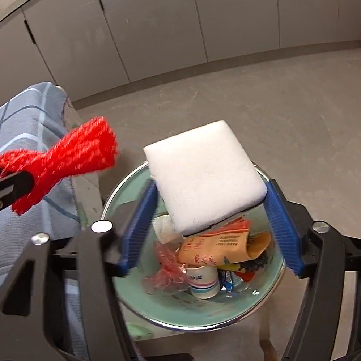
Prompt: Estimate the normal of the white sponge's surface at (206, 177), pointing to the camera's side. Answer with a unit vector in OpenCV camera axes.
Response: [-0.15, -0.40, -0.91]

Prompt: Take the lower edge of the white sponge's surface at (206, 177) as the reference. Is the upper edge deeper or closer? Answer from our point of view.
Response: Deeper.

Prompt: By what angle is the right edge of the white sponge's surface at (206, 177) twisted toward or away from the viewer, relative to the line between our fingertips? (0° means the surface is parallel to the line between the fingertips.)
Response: Toward by 3 degrees.

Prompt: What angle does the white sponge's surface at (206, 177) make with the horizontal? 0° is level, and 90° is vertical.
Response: 11 degrees.

